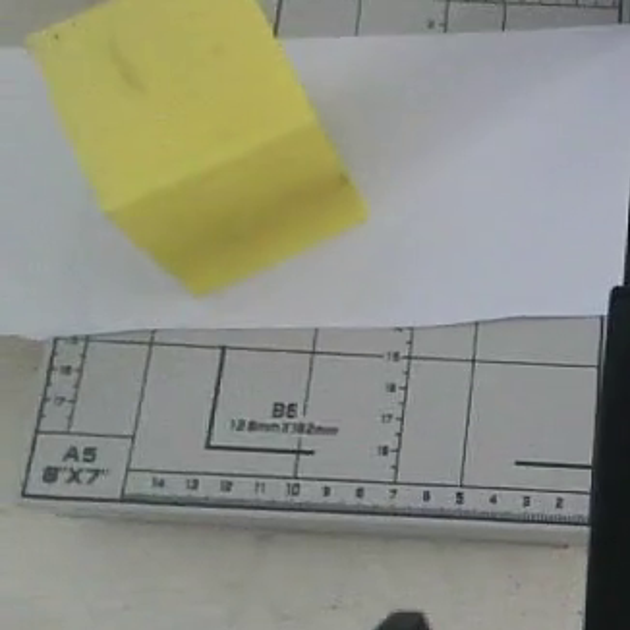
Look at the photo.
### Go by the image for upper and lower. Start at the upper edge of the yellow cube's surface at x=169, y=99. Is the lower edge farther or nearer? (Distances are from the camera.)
nearer

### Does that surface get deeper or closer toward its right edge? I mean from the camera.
closer

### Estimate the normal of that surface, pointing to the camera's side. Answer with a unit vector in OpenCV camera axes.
x=-0.29, y=-0.36, z=-0.89

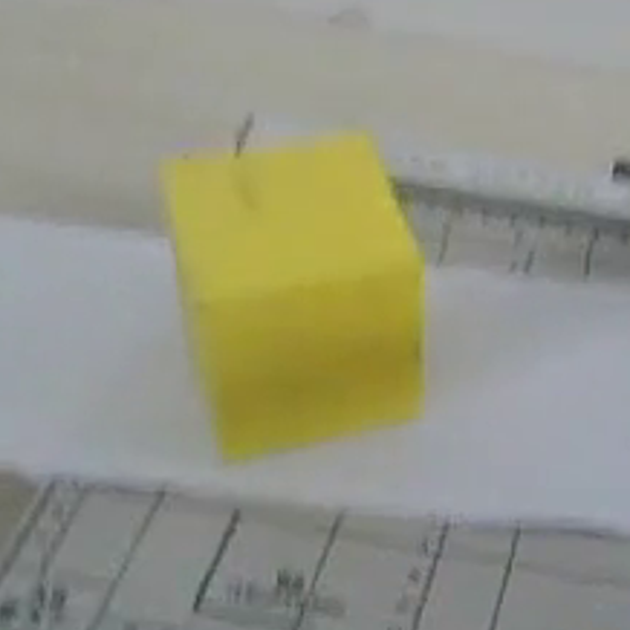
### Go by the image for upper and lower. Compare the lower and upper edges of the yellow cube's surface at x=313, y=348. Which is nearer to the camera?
upper

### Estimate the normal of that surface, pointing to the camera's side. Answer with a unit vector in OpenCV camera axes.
x=0.23, y=0.62, z=-0.75

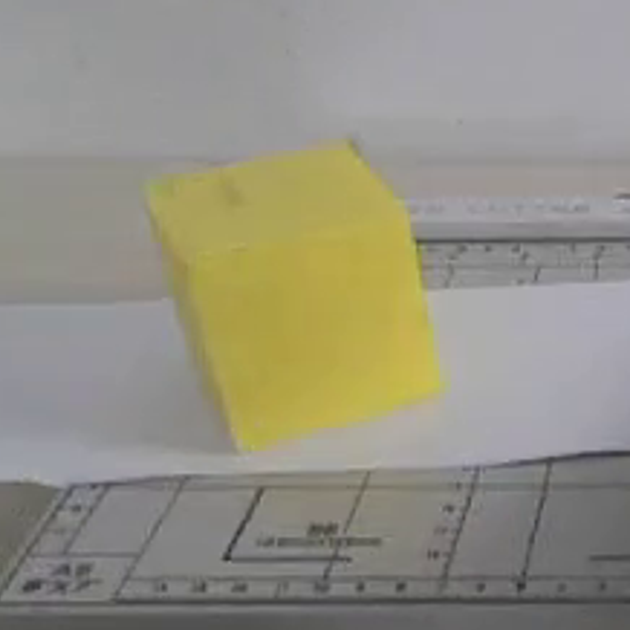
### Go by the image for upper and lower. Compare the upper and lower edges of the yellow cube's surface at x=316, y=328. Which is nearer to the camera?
upper

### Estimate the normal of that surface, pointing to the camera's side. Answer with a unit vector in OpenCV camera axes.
x=0.25, y=0.41, z=-0.88

